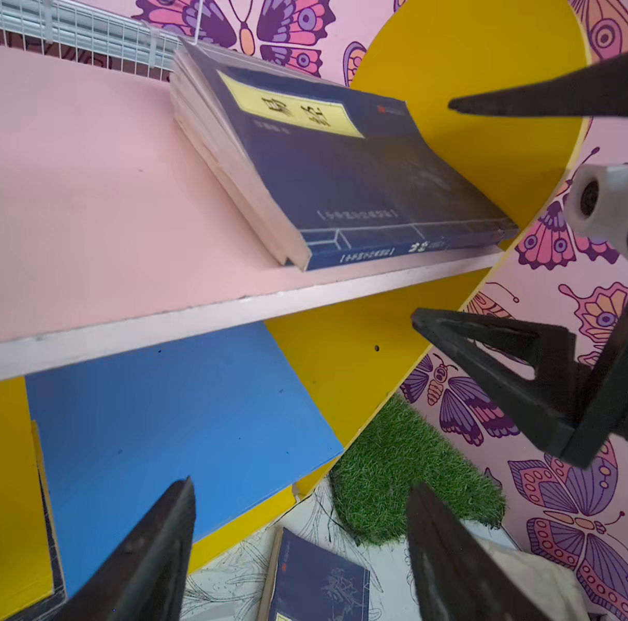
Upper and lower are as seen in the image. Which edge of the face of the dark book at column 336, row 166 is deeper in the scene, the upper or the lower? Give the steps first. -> Normal (right, down, forward): x=0.44, y=-0.59, z=-0.68
Result: Upper.
